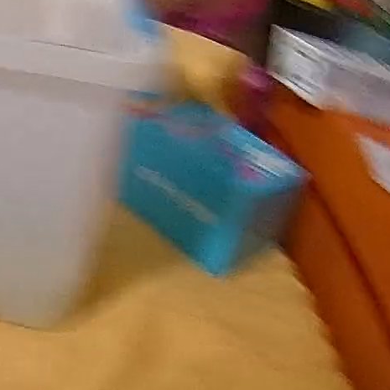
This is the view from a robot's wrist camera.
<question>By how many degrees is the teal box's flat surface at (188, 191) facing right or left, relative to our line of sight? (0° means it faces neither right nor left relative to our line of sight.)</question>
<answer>34° left</answer>
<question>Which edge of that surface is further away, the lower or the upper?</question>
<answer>Lower</answer>
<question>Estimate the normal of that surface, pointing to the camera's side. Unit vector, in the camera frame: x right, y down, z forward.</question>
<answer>x=-0.55, y=0.13, z=-0.82</answer>
